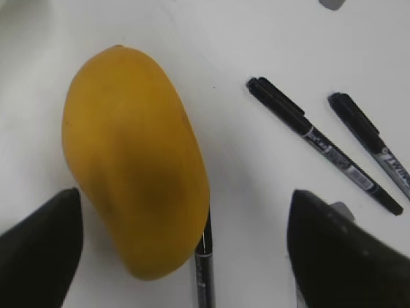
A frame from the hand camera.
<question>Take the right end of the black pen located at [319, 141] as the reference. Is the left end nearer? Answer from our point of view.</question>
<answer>Yes</answer>
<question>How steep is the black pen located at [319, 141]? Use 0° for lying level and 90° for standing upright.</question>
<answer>2 deg</answer>
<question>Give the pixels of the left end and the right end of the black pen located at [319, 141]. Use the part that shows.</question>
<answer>[251, 78] and [399, 214]</answer>
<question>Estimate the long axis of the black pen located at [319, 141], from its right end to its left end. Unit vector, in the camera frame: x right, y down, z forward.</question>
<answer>x=-0.73, y=-0.61, z=-0.31</answer>
